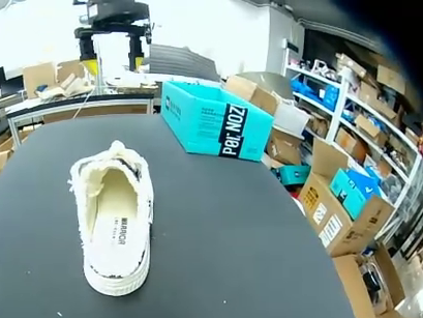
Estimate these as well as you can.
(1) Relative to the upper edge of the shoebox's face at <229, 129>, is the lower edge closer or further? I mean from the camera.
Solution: further
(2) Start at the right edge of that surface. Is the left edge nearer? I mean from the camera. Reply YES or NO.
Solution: YES
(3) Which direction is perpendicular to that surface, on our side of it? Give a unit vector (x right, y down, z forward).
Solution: [0.33, 0.48, -0.81]
